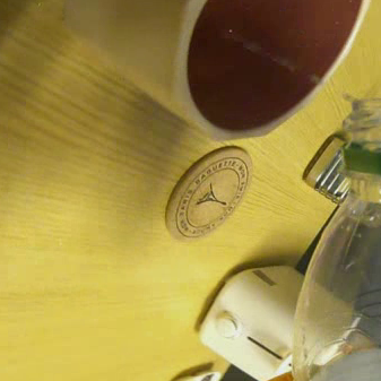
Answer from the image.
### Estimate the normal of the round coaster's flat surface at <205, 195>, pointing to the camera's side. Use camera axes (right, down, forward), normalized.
[0.66, 0.48, -0.58]

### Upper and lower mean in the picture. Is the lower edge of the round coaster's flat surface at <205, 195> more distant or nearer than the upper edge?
more distant

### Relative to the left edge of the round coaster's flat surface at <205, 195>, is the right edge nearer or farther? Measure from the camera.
farther

